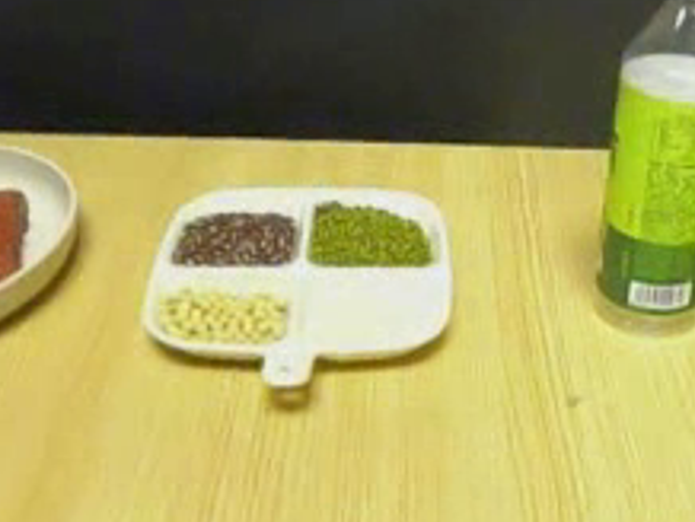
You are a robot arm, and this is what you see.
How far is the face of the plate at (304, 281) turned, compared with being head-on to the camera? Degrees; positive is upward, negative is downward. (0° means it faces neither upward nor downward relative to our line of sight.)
53
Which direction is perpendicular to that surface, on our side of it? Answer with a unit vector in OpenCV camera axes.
[-0.05, -0.81, -0.58]
